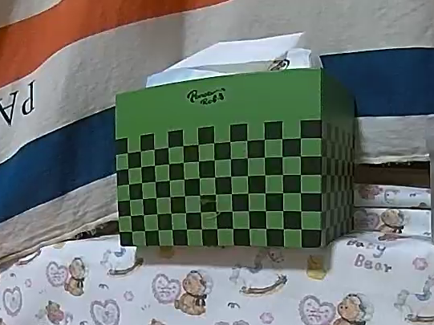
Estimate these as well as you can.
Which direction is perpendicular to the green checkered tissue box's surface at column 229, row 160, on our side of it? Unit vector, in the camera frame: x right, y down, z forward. x=-0.43, y=0.00, z=-0.90
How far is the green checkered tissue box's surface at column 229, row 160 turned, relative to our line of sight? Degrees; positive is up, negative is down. 0
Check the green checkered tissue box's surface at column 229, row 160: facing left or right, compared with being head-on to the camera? left
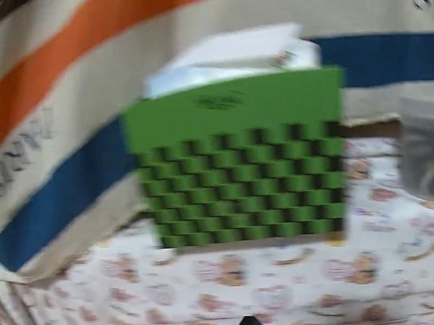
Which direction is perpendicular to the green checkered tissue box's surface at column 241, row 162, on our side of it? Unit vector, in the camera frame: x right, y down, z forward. x=-0.27, y=0.29, z=-0.92
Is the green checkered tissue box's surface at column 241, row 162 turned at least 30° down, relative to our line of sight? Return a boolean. false
